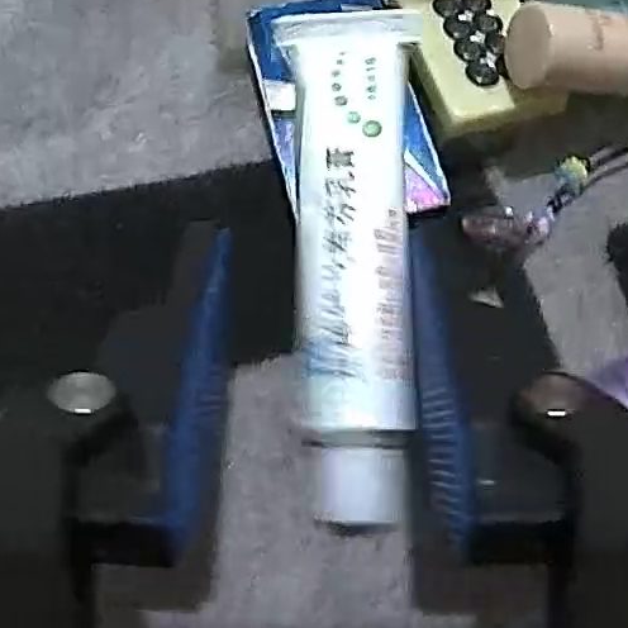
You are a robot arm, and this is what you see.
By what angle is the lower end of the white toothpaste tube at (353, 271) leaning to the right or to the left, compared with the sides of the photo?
right by 2°
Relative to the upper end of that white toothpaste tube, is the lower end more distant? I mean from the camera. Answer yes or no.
no
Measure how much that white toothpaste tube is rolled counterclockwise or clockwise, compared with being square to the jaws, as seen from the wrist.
CCW by 2°
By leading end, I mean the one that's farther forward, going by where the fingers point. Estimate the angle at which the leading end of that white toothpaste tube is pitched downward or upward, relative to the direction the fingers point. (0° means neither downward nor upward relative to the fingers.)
up by 48°
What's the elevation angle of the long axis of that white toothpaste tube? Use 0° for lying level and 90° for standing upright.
13°
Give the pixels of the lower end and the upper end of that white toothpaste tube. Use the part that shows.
(361, 530) and (344, 11)
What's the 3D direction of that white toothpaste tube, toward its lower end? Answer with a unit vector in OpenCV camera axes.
[0.02, 0.99, -0.13]
